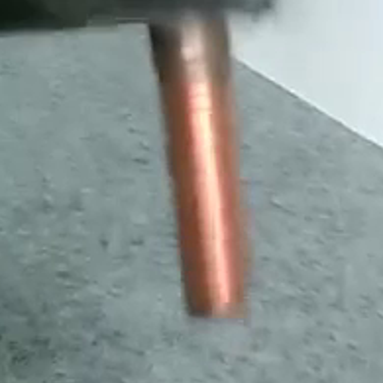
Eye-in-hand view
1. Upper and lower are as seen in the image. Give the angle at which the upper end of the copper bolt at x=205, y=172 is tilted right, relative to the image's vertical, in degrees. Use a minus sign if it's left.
-6
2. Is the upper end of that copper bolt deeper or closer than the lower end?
Deeper.
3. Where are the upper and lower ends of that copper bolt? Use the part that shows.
x=189, y=16 and x=220, y=315
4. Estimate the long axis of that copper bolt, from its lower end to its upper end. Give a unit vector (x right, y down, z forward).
[-0.09, -0.98, 0.17]
